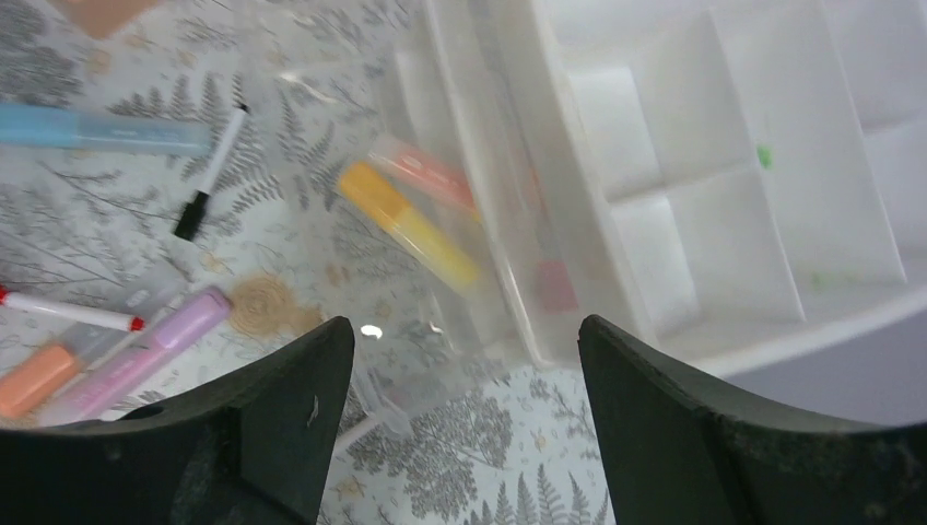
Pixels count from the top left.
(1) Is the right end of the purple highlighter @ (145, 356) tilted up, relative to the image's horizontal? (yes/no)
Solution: yes
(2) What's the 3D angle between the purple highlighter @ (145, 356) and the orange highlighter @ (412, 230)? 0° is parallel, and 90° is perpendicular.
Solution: 81°
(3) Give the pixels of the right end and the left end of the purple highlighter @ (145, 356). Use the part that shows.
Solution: (224, 296) and (47, 430)
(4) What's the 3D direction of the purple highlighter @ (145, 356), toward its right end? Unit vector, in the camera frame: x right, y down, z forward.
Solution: (0.73, -0.63, 0.26)
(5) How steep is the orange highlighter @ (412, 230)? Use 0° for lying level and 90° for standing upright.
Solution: 3°
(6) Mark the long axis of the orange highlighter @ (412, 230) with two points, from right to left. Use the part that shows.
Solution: (474, 289) and (347, 169)
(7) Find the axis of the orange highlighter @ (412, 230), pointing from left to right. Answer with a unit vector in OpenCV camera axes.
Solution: (0.70, 0.67, 0.25)
